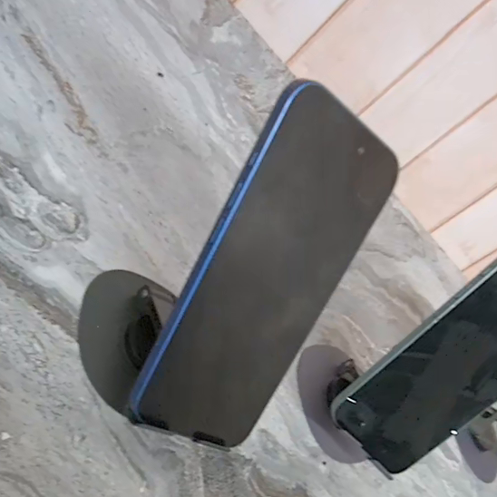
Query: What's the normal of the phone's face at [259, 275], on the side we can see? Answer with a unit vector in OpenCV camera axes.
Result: [0.47, 0.33, -0.82]
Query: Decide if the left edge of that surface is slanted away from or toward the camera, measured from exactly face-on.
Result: Toward the camera
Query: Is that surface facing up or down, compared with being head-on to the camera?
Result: Down
